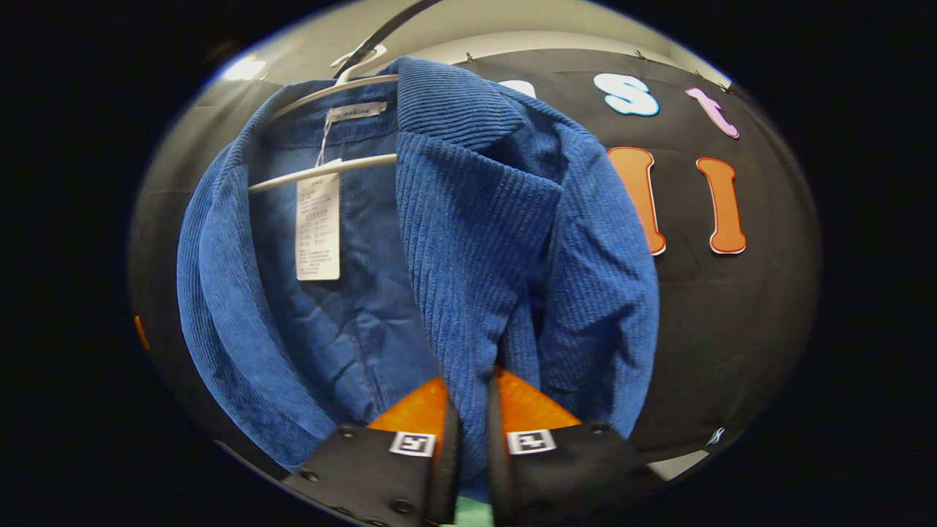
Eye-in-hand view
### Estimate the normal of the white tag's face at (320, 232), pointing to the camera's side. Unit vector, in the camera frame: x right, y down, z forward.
x=-0.01, y=0.16, z=-0.99

